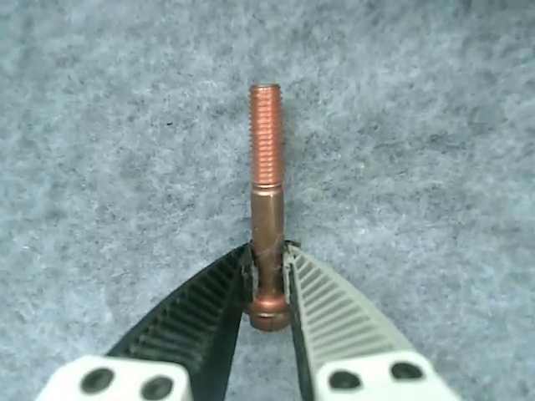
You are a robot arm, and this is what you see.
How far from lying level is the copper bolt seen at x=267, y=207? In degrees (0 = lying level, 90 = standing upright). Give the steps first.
Ends: upper x=265, y=85; lower x=269, y=330
Axis, lower to upper (right, down, forward): x=-0.02, y=-0.96, z=-0.27
Up: x=-0.13, y=0.26, z=-0.96
Result: 1 deg
